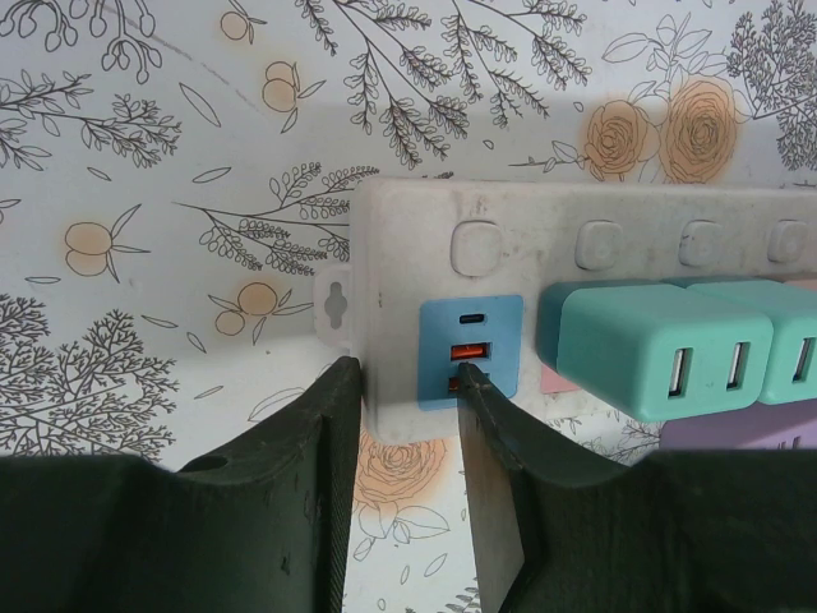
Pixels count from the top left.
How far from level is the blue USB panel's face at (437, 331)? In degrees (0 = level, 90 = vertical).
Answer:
3 degrees.
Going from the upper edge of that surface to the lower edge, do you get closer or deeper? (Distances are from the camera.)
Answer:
Deeper.
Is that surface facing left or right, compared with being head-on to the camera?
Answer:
Right.
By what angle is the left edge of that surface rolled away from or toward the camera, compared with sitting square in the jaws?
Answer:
19 degrees toward.
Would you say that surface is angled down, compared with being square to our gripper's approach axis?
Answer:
No.
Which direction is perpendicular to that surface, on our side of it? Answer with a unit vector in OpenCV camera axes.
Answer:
x=0.32, y=0.29, z=-0.90
